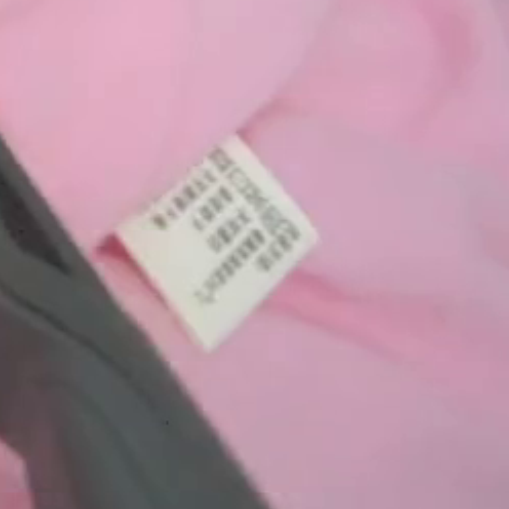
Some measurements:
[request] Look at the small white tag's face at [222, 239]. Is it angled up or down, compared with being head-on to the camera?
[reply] up
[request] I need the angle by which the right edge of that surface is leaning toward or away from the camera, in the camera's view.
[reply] away by 47°
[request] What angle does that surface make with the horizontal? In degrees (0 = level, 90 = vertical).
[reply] 7°
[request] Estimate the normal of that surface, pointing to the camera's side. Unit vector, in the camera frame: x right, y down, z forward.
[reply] [0.73, -0.22, -0.64]
